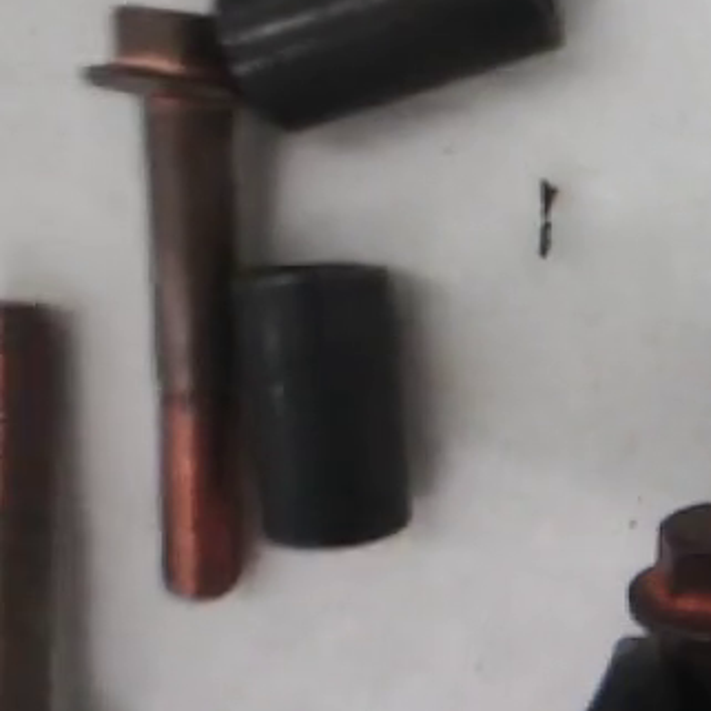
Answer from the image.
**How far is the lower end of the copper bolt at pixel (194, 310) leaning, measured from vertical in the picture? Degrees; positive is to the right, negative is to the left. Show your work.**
Ends: lower (203, 599); upper (184, 11)
Result: 2

